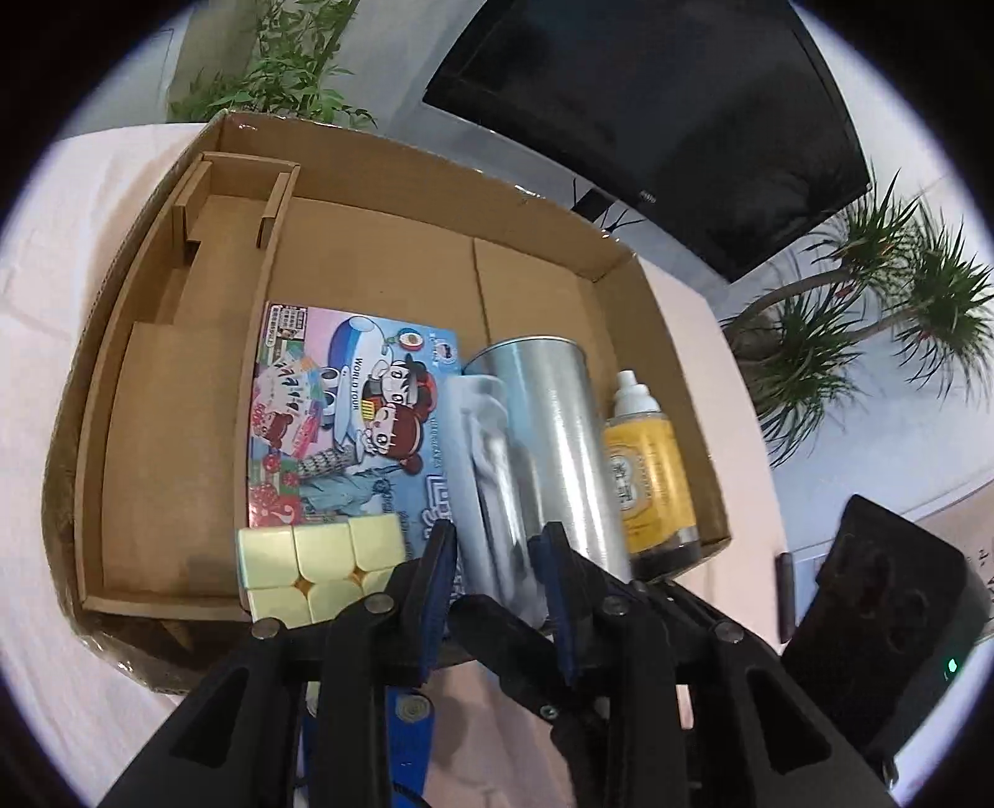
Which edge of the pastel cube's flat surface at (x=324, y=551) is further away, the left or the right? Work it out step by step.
Normal (right, down, forward): (0.57, -0.39, -0.73)
Result: right
